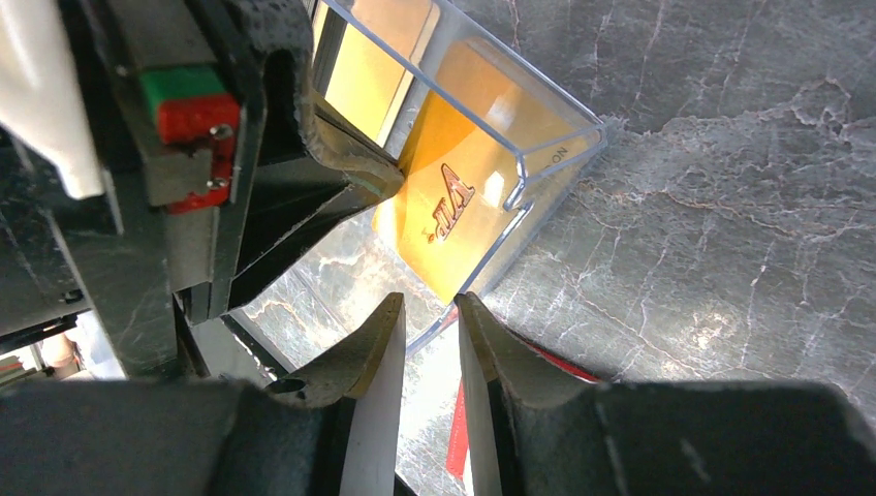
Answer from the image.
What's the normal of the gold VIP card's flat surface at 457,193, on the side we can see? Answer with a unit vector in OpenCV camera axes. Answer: (-0.58, 0.35, -0.73)
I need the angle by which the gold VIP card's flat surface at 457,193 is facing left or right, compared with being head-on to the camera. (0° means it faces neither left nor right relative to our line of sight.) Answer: 35 degrees left
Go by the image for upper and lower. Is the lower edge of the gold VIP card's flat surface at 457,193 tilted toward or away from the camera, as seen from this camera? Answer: away
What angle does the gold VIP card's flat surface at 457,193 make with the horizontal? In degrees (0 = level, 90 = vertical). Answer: 2 degrees
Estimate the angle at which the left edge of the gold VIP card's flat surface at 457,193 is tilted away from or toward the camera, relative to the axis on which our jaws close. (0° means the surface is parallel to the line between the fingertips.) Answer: 36 degrees away
